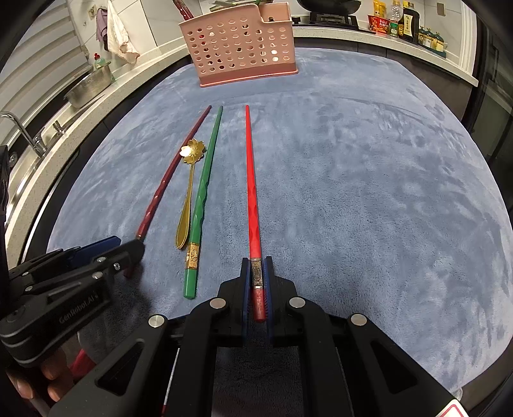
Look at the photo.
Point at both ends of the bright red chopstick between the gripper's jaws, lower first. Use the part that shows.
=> x=259, y=322 and x=247, y=105
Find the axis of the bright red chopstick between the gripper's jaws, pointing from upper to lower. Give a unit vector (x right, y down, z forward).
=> (0.06, 0.82, -0.57)
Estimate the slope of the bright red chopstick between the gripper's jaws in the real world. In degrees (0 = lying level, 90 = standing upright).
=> 1 degree
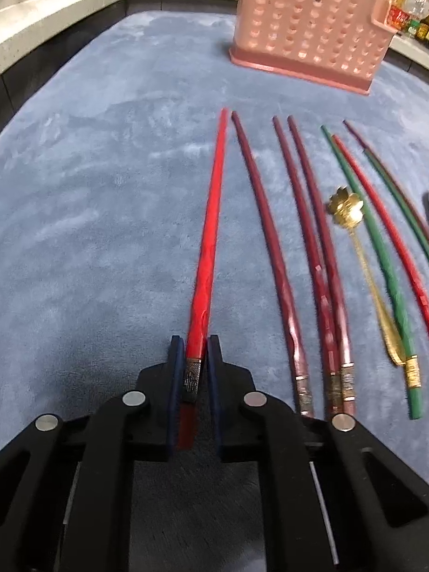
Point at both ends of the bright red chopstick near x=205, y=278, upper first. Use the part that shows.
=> x=224, y=108 and x=183, y=449
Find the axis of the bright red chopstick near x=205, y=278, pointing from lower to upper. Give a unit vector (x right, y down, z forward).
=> (0.09, -0.90, 0.42)
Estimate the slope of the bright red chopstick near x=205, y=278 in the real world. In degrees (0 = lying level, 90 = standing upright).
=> 2 degrees
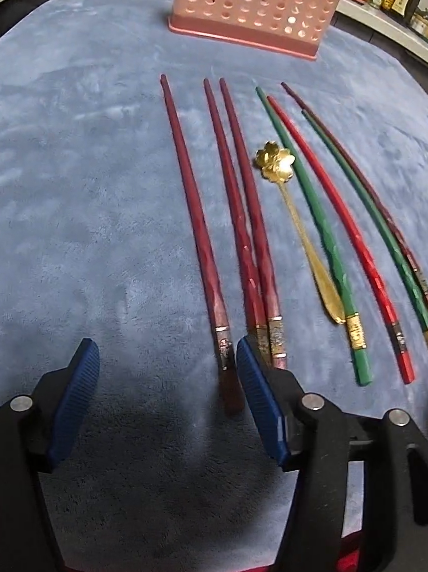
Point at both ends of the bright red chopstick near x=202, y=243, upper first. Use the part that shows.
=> x=162, y=74 and x=235, y=414
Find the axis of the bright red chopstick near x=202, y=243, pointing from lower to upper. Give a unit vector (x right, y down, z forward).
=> (-0.19, -0.93, 0.30)
